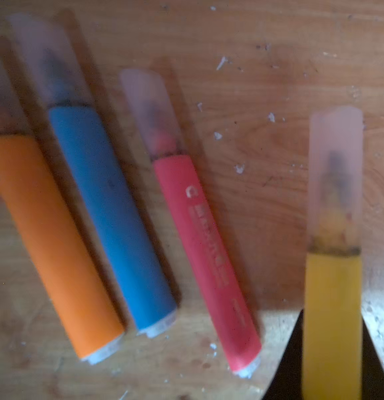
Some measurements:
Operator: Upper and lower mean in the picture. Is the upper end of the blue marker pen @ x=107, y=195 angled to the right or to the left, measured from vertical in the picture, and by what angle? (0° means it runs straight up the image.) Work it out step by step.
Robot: Ends: upper x=39, y=15; lower x=159, y=333
Result: 21 degrees left.
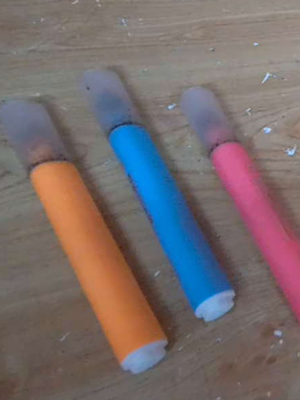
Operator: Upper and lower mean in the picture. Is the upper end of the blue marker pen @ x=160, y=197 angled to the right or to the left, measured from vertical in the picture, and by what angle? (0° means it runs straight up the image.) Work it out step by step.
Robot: Ends: upper x=93, y=69; lower x=222, y=315
Result: 28 degrees left.
